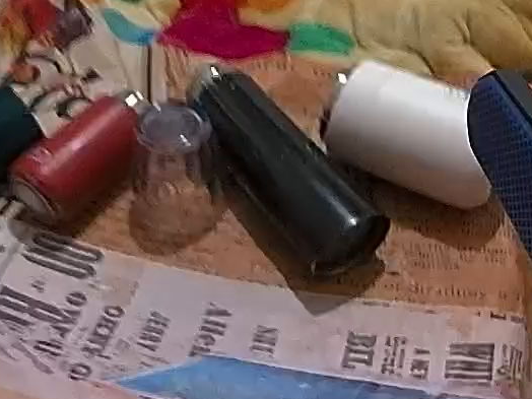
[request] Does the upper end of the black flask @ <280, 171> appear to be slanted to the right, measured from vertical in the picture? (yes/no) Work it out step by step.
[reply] Ends: upper <203, 69>; lower <359, 270>
Result: no
